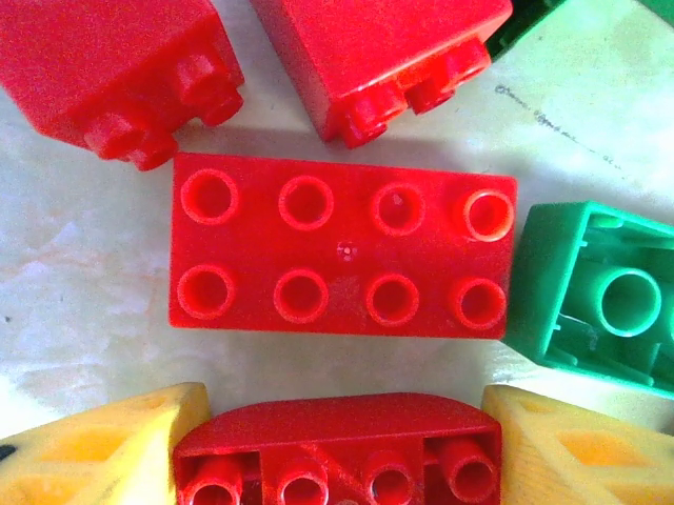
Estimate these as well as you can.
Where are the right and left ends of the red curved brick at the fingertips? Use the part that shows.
(504, 446) and (173, 456)
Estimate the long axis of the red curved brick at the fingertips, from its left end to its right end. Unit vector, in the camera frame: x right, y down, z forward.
x=1.00, y=-0.01, z=0.05
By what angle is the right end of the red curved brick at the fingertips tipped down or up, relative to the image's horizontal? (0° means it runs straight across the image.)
2 degrees up
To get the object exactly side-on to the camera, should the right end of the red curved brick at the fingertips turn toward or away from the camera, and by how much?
turn it 3 degrees toward the camera
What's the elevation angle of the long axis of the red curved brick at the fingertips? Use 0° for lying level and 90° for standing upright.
2 degrees
